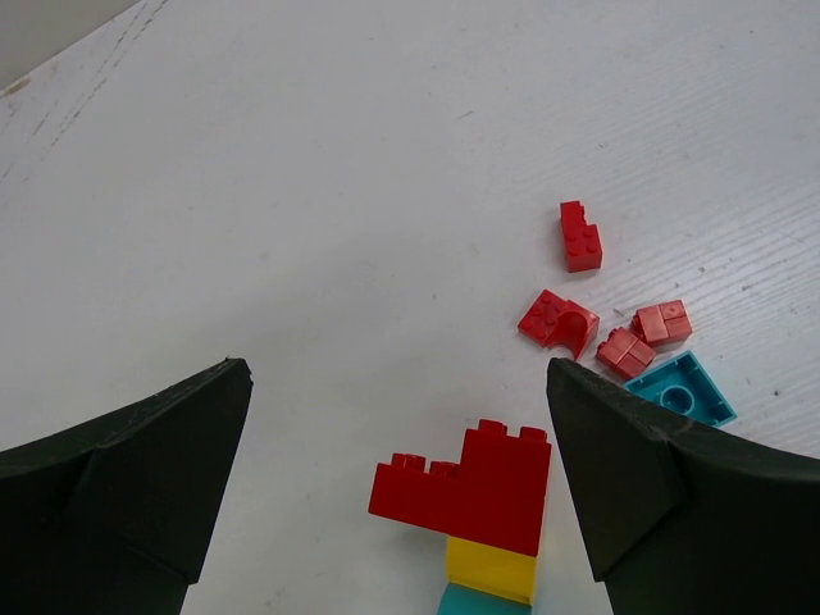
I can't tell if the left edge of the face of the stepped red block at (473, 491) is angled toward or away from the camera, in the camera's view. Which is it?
Away from the camera.

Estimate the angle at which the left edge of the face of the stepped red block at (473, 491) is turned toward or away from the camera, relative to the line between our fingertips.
Away from the camera by 17°.

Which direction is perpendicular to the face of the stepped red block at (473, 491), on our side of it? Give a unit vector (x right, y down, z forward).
(-0.30, -0.31, -0.90)

